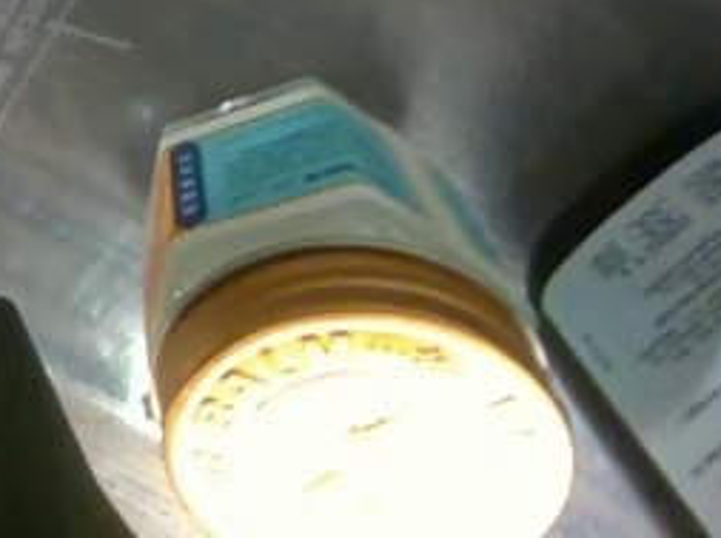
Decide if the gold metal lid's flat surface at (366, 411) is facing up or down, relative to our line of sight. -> down
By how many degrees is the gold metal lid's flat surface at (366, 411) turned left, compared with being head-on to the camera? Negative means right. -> -17
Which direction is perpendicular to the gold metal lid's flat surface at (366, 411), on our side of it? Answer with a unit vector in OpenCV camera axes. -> (0.26, 0.47, -0.85)
